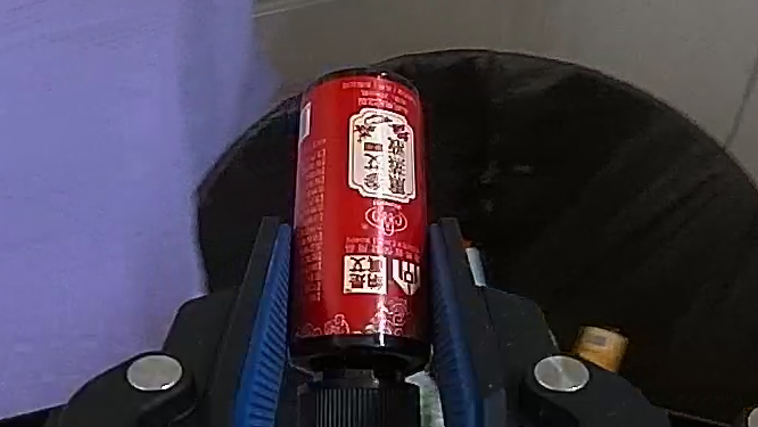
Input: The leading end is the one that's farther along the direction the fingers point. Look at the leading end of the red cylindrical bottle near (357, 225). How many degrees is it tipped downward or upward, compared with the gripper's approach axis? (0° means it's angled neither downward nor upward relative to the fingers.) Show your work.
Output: Ends: upper (360, 71); lower (355, 379)
Axis, lower to upper (right, down, forward): (0.00, -0.91, 0.41)
Fingers: (-0.02, -0.45, 0.89)
Result: 39° upward
